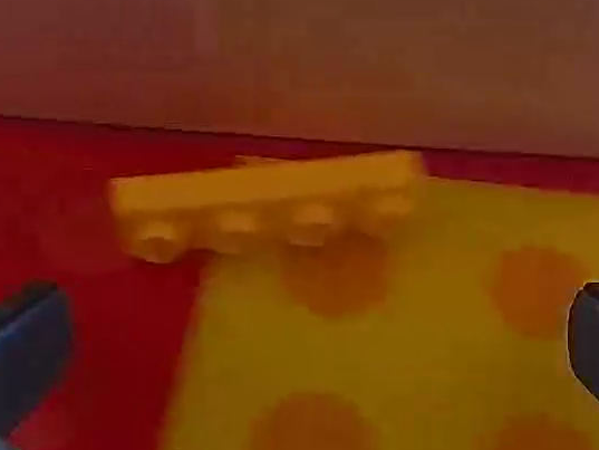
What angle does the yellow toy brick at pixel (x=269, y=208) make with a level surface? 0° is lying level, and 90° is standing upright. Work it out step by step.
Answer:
Ends: right (x=428, y=187); left (x=111, y=226)
Axis, left to right (right, down, forward): (0.99, -0.13, 0.09)
Up: (0.00, -0.59, -0.81)
Result: 0 degrees
